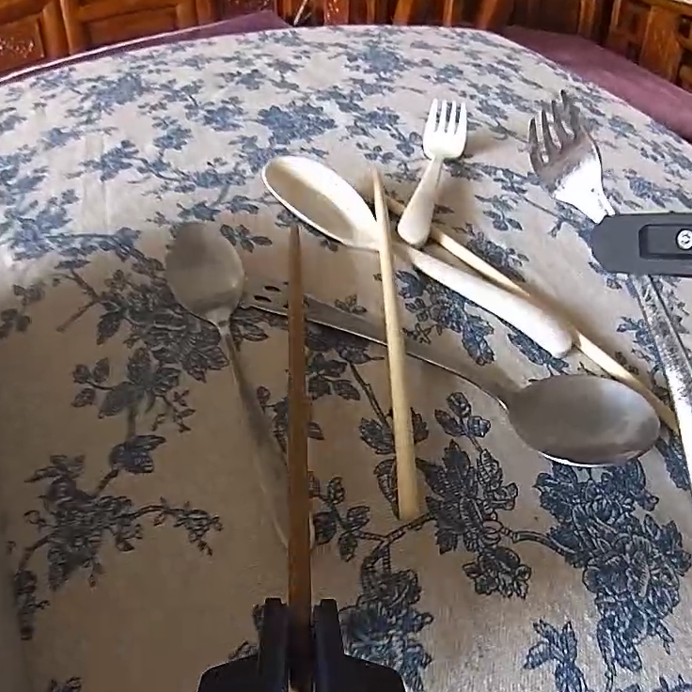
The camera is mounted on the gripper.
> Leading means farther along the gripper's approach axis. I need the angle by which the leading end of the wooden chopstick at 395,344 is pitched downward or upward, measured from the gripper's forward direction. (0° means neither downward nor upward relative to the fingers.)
up by 43 deg
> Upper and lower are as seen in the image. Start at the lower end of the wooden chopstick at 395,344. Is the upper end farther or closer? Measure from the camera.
farther
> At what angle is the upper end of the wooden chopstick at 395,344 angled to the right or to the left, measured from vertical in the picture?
left by 5 deg
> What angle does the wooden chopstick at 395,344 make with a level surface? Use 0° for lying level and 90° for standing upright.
2 deg
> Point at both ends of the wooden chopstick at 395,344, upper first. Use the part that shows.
376,169 and 408,520
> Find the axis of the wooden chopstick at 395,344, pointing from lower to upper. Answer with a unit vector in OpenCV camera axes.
x=0.00, y=-0.71, z=0.70
